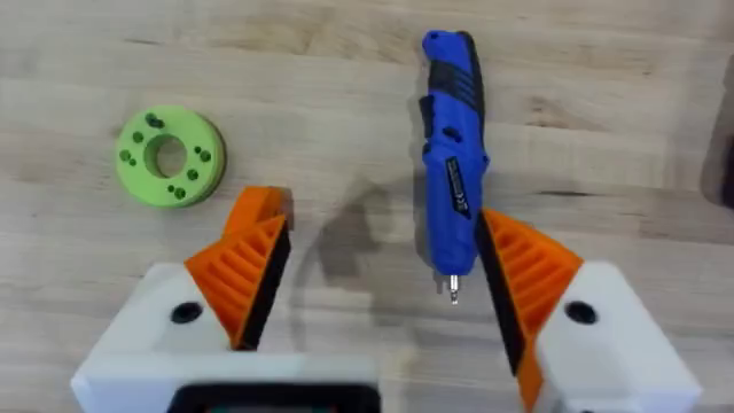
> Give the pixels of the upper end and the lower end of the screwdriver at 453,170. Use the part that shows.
457,29 and 450,304
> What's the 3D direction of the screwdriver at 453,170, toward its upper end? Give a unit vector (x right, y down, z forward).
x=0.04, y=-1.00, z=0.06
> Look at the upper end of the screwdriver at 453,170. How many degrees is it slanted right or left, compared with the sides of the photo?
Right by 1 degree.
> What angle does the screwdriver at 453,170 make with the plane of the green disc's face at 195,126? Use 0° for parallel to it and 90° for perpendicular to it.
3 degrees.
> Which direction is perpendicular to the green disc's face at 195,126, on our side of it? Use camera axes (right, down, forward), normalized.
x=-0.02, y=-0.01, z=-1.00
